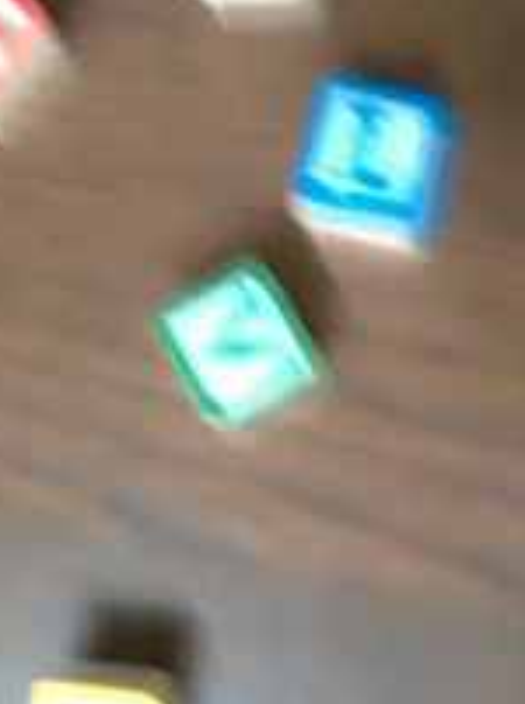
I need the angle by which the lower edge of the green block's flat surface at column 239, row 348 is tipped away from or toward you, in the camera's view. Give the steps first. Normal (right, down, forward): [-0.03, -0.09, -1.00]
Result: 5° toward me
